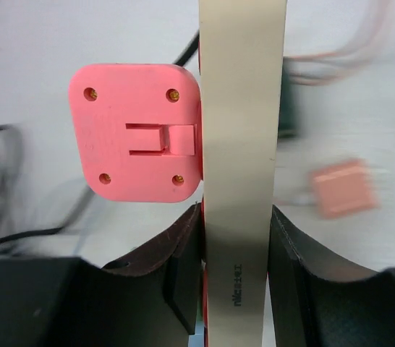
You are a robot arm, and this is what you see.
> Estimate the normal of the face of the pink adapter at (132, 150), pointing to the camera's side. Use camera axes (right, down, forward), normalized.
(-0.13, 0.42, -0.90)
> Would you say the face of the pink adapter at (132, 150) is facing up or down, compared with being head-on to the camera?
down
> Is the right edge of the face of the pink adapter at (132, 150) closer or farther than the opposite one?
closer
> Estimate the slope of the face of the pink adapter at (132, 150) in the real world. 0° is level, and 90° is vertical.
33 deg
